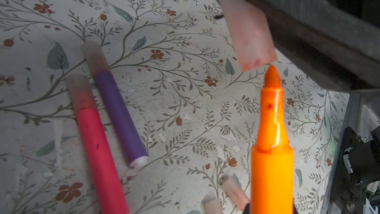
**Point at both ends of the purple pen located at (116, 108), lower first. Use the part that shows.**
(141, 166) and (88, 41)

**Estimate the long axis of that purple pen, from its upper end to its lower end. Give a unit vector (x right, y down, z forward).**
[0.41, 0.83, -0.36]

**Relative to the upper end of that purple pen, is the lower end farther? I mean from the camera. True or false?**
False

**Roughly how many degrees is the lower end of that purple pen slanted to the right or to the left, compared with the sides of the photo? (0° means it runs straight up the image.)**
23 deg right

